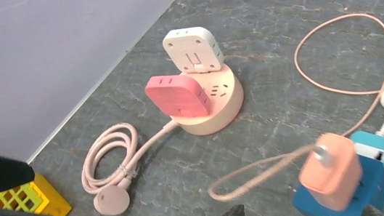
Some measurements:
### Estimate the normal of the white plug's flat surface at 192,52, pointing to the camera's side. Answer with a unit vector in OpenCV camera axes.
x=-0.36, y=0.74, z=-0.57

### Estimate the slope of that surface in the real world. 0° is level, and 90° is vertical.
80°

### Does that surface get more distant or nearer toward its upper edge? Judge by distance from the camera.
Nearer

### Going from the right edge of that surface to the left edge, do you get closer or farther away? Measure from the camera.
Farther away

